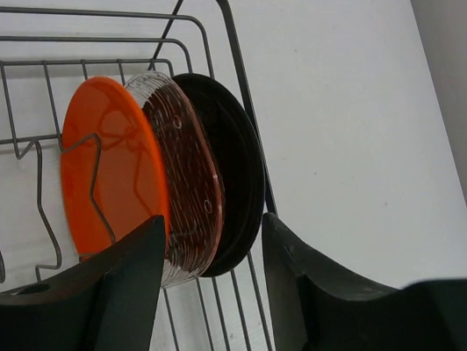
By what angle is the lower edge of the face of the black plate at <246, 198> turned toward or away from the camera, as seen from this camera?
away from the camera by 6°

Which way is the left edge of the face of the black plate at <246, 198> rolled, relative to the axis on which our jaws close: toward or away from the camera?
away from the camera

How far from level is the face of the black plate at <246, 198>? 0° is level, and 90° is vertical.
56°

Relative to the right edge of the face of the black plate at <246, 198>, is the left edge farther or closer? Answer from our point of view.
farther

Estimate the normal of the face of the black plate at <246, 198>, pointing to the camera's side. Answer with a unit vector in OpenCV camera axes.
[-0.47, 0.04, -0.88]

